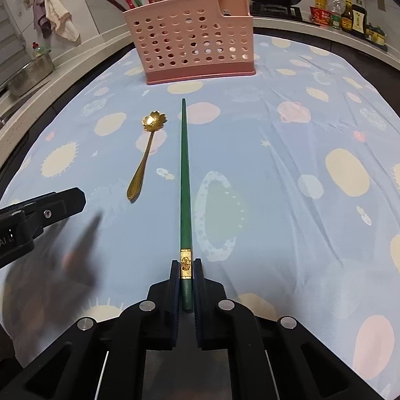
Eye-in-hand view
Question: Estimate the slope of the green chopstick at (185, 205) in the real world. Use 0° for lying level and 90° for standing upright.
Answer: 2 degrees

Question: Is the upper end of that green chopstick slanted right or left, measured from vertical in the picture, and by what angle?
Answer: 1 degree left

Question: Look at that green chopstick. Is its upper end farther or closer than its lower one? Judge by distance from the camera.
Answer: farther

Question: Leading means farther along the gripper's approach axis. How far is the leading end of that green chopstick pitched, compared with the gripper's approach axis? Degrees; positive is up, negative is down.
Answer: 45

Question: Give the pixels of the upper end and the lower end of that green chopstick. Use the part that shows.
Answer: (183, 98) and (187, 313)

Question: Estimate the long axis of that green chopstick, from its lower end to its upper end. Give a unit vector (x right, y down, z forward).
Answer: x=-0.05, y=-0.82, z=0.58

